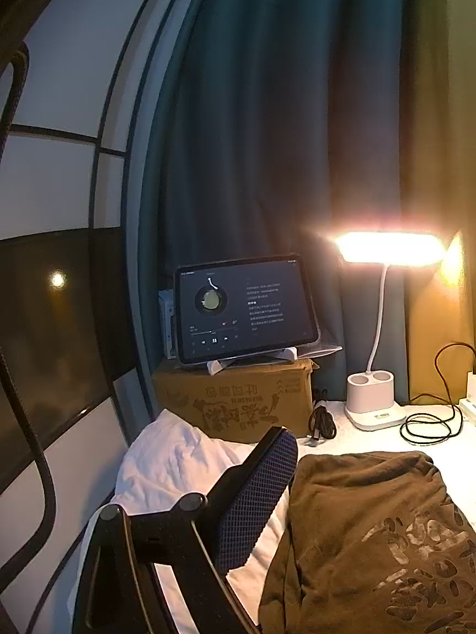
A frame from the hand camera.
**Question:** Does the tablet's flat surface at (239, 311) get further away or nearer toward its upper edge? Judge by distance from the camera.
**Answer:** Further away

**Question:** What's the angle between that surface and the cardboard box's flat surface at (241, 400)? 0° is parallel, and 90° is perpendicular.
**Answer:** 36°

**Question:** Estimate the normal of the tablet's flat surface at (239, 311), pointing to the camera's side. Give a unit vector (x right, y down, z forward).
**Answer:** (-0.02, -0.39, -0.92)

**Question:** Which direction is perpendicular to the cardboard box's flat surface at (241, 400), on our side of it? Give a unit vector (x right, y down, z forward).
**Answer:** (-0.07, 0.22, -0.97)

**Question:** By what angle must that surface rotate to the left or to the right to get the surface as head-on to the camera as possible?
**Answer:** Turn it right by 2°

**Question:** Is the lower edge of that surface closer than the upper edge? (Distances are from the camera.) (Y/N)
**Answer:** N

